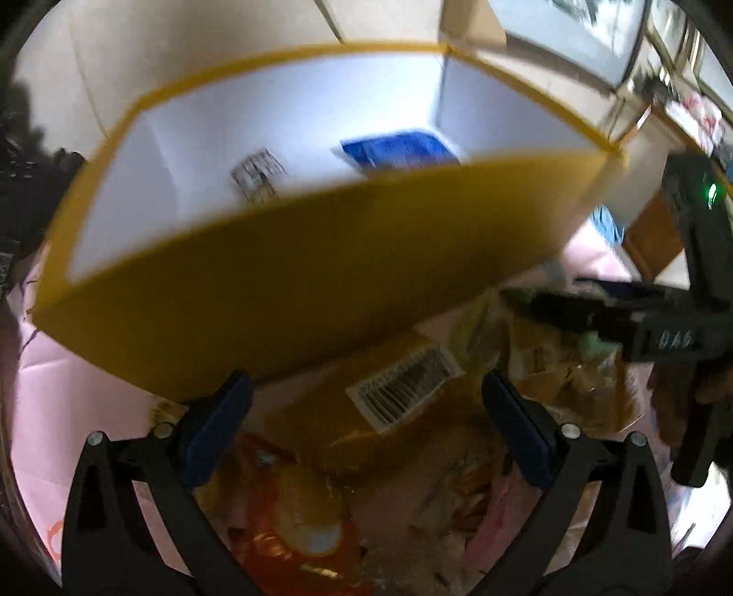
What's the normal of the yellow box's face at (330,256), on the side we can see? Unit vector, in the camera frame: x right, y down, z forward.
x=0.41, y=0.82, z=-0.41
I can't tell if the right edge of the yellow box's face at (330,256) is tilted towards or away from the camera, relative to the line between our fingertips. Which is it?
away
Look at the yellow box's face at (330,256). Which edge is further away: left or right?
right
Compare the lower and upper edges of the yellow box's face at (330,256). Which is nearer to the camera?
upper
